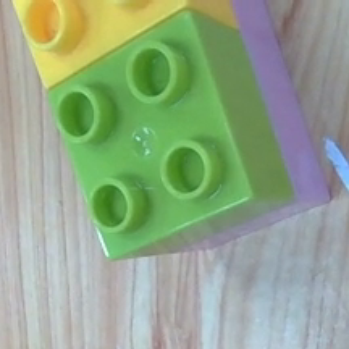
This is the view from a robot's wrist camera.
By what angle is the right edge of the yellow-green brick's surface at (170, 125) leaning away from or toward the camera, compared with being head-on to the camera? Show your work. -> Normal (right, down, forward): x=-0.51, y=-0.02, z=-0.86
Result: toward the camera by 31 degrees
